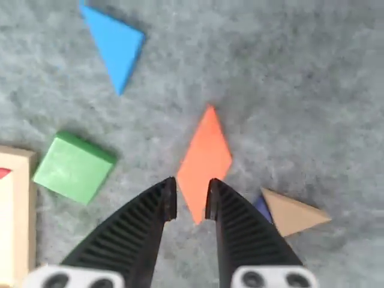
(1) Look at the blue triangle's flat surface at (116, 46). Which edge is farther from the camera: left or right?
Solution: Left
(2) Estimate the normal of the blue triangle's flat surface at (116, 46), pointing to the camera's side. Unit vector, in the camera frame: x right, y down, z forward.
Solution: (-0.07, 0.30, -0.95)
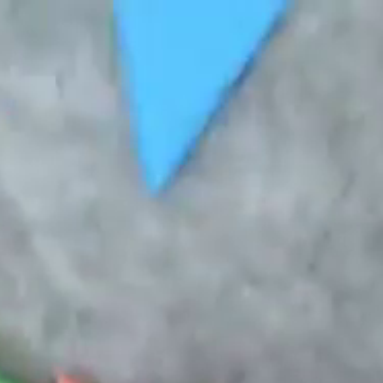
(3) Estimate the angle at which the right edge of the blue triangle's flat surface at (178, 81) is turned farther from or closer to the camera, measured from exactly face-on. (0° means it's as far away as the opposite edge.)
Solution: Farther by 6 deg
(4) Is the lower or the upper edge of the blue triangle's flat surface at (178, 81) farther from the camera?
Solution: Upper
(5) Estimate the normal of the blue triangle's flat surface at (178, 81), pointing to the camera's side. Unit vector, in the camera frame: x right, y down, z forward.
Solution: (0.12, -0.19, -0.97)
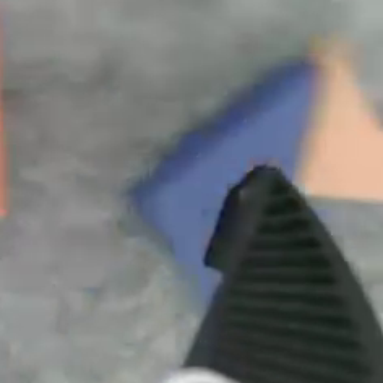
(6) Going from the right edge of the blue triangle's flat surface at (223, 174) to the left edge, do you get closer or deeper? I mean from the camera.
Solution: Closer
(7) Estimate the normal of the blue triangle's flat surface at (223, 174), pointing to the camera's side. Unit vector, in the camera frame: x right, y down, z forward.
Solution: (0.53, 0.43, -0.73)
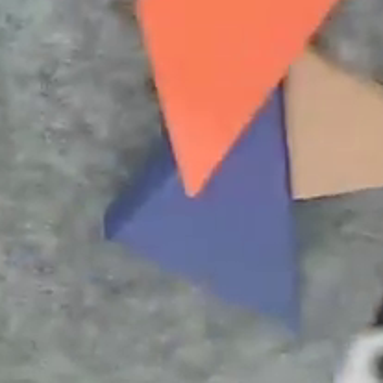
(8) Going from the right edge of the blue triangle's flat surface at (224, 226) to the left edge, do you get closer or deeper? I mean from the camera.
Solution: Closer
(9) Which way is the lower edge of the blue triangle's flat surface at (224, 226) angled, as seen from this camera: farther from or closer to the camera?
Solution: Farther
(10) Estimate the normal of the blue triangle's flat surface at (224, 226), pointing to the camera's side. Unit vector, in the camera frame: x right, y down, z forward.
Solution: (0.15, 0.67, -0.73)
